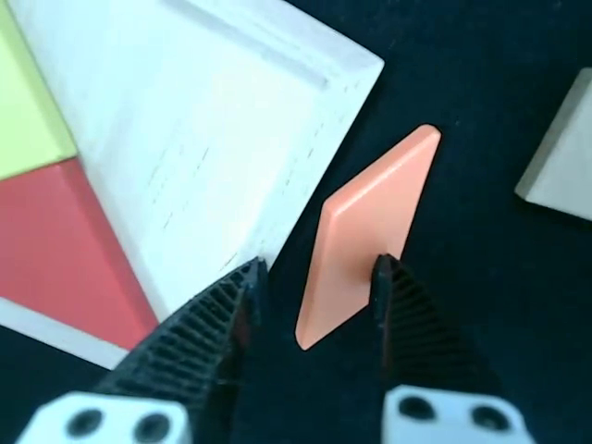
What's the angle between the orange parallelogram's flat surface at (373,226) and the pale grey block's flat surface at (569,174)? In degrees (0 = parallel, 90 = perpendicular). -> 19°.
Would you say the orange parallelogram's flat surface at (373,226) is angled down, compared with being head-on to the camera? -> Yes.
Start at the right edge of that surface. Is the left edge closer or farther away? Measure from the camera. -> Closer.
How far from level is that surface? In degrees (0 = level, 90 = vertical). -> 15°.
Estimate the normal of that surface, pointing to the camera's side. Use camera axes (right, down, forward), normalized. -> [0.25, 0.46, -0.85]
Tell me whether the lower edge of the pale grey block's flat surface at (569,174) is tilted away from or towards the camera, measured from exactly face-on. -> Away from the camera.
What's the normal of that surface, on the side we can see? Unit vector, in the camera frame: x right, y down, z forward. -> [-0.06, 0.36, -0.93]
